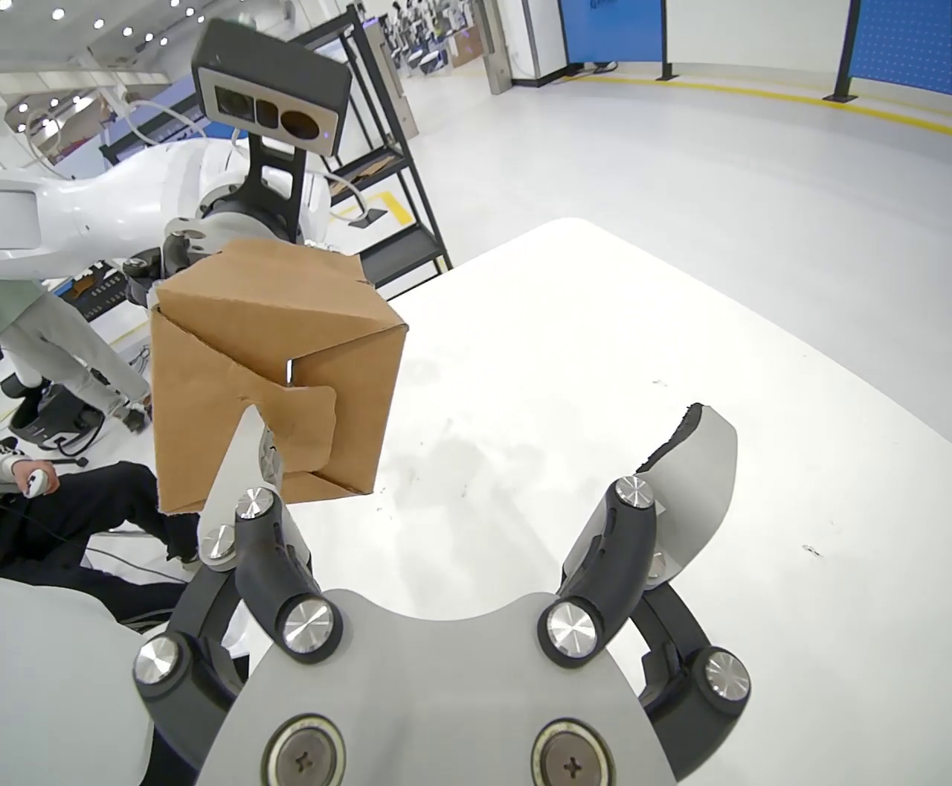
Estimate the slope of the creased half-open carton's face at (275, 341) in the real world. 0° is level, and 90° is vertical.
76°
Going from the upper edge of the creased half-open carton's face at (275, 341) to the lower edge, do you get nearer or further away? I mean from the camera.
Further away
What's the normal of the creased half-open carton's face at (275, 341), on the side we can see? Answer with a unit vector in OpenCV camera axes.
[0.41, 0.41, -0.82]
